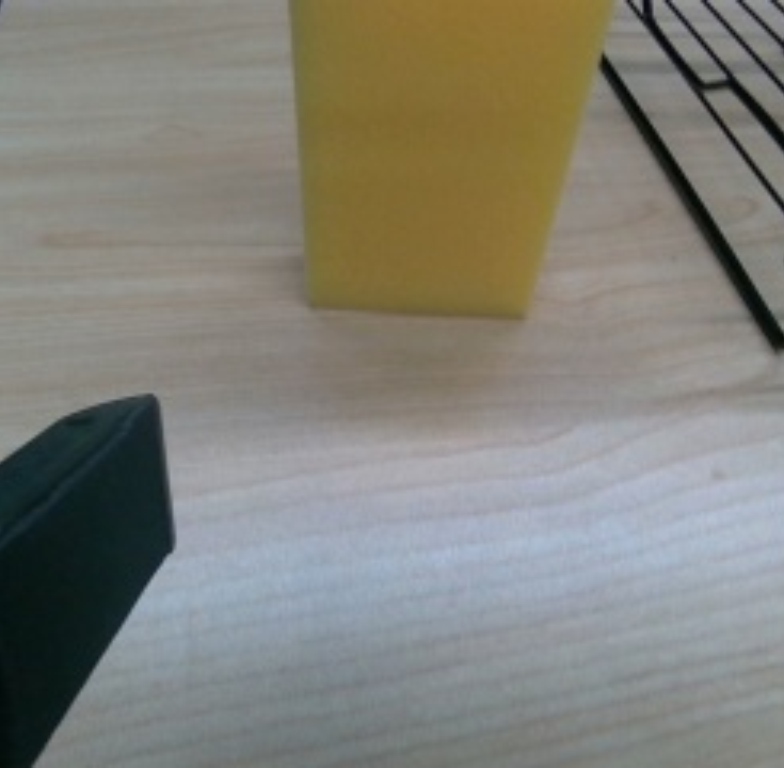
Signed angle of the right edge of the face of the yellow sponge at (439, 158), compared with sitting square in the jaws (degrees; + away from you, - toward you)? 0
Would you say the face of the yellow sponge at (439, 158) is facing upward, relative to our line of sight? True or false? false
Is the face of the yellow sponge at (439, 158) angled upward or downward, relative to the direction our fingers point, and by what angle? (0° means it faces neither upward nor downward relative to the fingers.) downward by 34 degrees
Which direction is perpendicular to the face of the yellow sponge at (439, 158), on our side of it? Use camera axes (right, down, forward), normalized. [-0.02, 0.79, -0.61]
